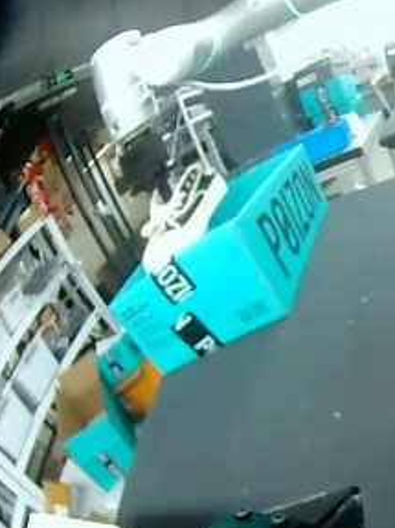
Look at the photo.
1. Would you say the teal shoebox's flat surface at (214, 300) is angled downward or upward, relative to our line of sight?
Downward
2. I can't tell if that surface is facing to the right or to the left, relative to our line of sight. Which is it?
To the left
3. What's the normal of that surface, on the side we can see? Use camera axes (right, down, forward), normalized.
[-0.36, 0.50, -0.79]
